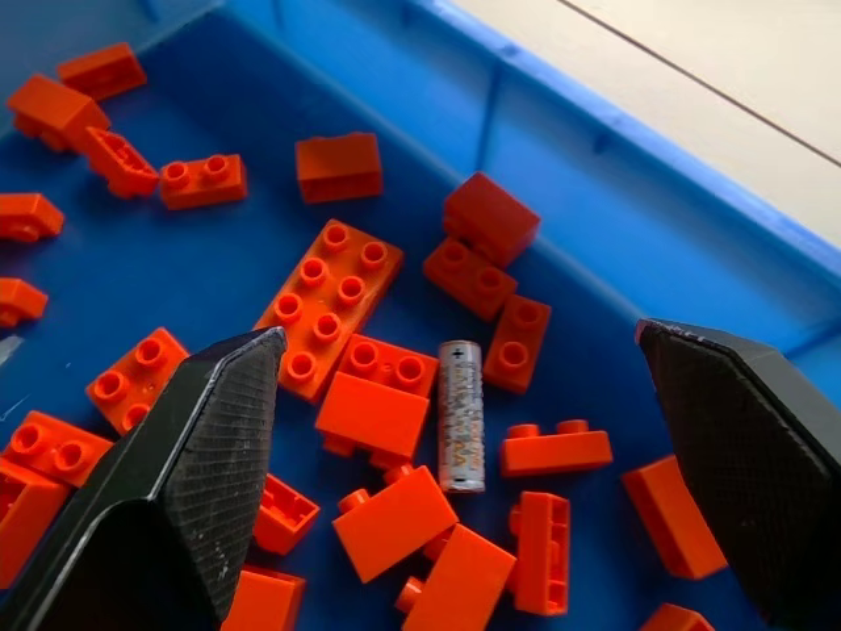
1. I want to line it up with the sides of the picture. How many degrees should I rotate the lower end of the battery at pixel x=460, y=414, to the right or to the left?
turn it left by 1°
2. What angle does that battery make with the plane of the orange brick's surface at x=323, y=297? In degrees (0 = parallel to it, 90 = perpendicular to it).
4°
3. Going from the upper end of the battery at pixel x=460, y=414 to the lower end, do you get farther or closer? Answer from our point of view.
closer
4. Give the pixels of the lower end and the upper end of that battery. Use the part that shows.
x=461, y=492 and x=459, y=341
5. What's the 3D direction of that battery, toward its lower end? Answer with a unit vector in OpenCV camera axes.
x=-0.01, y=0.92, z=-0.39
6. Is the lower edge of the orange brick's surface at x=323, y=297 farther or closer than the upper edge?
closer
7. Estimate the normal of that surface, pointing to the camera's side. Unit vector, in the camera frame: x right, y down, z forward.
x=0.02, y=-0.44, z=-0.90
